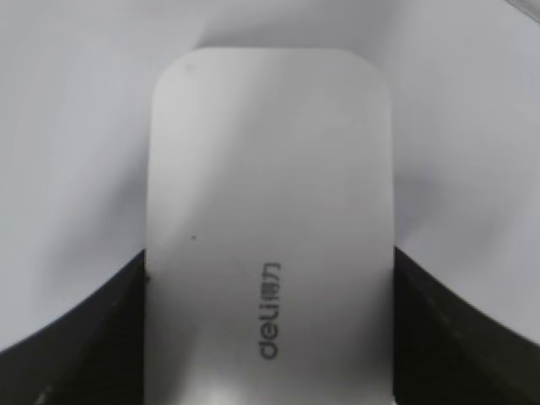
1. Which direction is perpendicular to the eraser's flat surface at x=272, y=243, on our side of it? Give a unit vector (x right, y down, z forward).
x=0.00, y=-0.07, z=-1.00
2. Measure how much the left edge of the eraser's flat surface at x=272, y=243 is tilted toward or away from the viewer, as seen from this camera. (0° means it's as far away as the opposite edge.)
0 degrees
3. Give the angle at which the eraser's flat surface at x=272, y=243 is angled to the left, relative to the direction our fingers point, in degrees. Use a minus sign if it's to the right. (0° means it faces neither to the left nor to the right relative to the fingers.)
1
